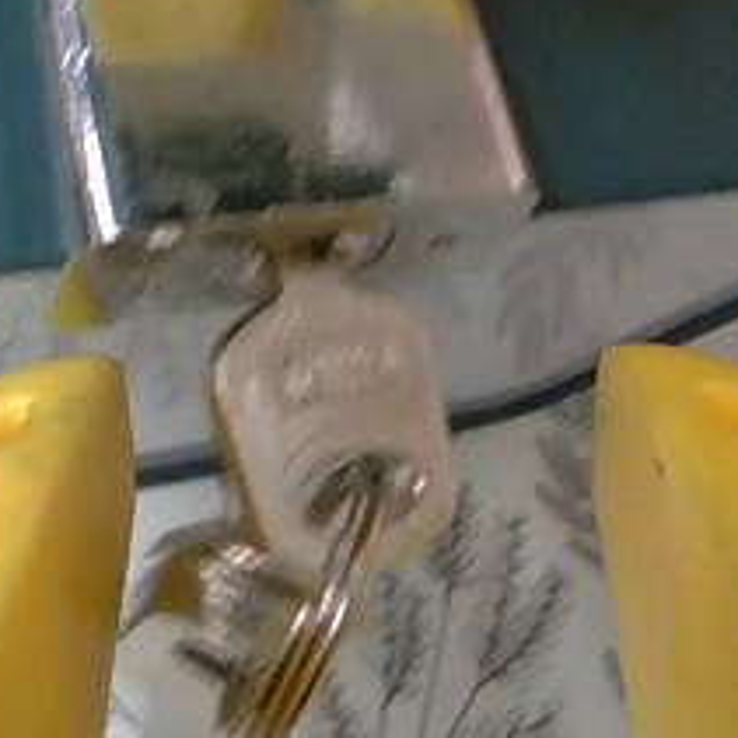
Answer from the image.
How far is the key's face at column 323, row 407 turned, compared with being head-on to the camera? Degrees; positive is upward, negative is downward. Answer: -11
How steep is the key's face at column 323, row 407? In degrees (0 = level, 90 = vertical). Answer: 24 deg
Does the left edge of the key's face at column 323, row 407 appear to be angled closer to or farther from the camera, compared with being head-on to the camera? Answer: Closer
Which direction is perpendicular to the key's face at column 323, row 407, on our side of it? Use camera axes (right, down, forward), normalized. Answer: x=0.32, y=0.16, z=-0.93
